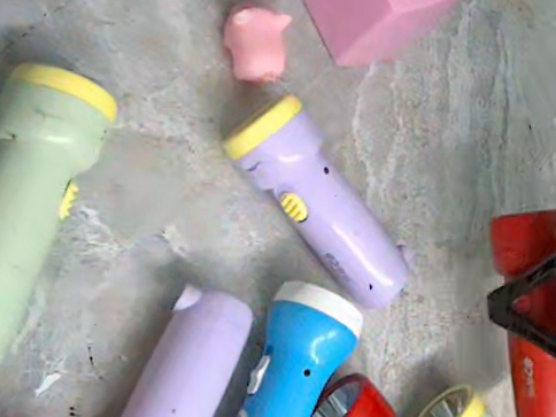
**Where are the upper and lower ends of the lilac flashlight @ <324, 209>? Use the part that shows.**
<252, 118> and <395, 299>

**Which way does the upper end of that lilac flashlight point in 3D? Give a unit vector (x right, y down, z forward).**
(-0.63, -0.75, -0.19)

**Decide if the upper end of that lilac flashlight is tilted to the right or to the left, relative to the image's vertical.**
Left.

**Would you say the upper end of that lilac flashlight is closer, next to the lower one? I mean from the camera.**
Yes.

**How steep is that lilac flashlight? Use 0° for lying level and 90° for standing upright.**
4°.

